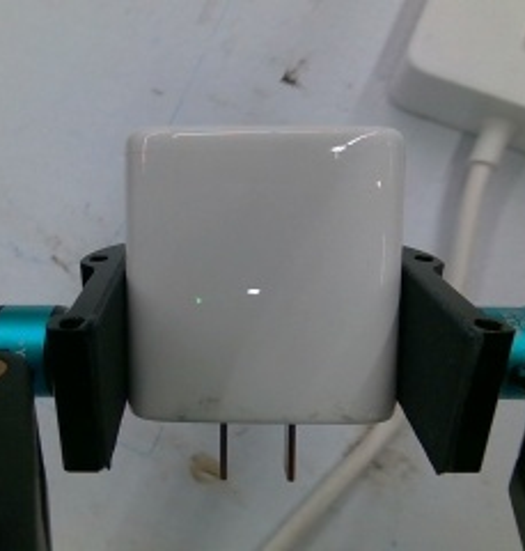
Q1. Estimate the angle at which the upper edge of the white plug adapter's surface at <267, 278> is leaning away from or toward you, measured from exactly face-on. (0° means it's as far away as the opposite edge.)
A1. Toward by 5 deg.

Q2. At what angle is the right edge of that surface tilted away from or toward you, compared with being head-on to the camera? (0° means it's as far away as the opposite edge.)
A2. Away by 4 deg.

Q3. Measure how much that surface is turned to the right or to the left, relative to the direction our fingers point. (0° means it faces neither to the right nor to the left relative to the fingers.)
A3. Left by 2 deg.

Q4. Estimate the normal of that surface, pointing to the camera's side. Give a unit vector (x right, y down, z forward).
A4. (0.07, 0.08, -0.99)

